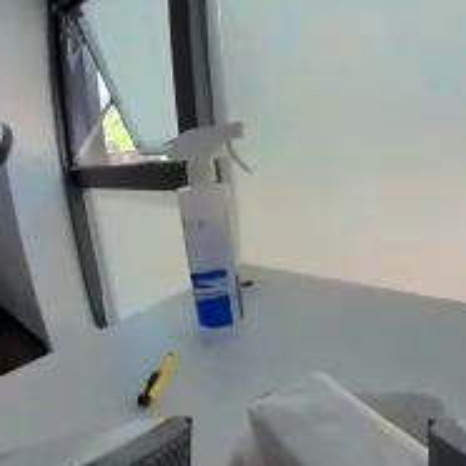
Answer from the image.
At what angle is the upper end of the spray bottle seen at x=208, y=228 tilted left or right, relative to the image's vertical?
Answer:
Left by 6°
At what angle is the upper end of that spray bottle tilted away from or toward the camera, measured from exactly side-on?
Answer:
Toward by 8°
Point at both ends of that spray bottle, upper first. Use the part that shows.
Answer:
x=199, y=125 and x=220, y=330
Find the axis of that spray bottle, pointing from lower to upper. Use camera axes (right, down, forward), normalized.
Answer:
(-0.09, -0.99, -0.14)
